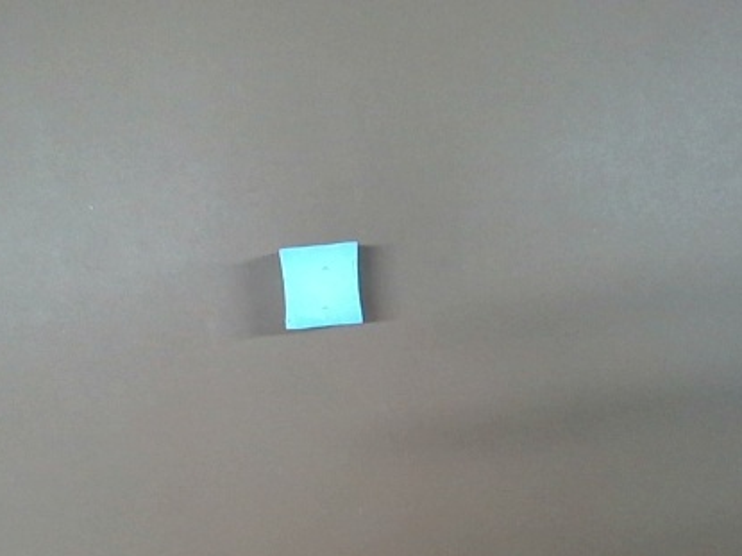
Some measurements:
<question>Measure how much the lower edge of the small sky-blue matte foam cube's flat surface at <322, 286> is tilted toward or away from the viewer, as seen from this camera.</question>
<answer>Away from the viewer by 1 degree.</answer>
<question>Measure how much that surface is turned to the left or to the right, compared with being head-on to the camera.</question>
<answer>0 degrees.</answer>
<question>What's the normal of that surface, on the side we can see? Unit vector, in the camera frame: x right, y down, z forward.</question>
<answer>(0.06, 0.01, -1.00)</answer>
